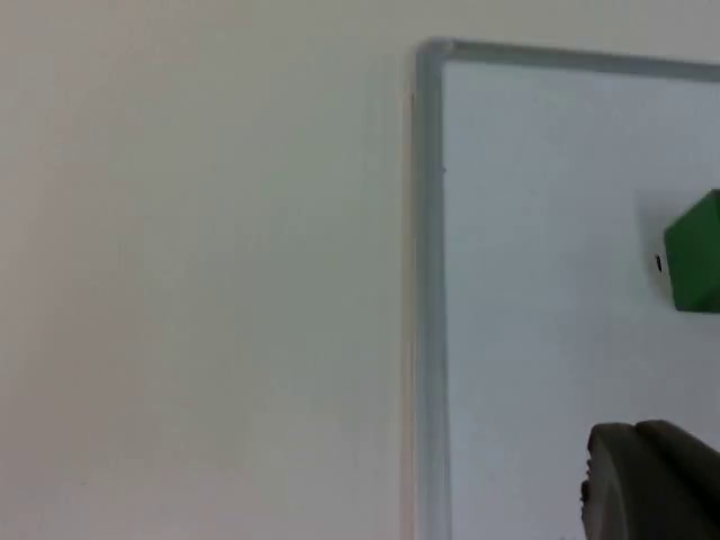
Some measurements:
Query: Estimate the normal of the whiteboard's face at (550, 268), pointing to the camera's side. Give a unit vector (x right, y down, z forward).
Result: x=0.09, y=-0.46, z=-0.88
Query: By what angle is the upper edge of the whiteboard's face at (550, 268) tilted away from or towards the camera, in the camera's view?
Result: 29° away from the camera.
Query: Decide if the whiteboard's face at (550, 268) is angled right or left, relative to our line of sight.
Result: Right.
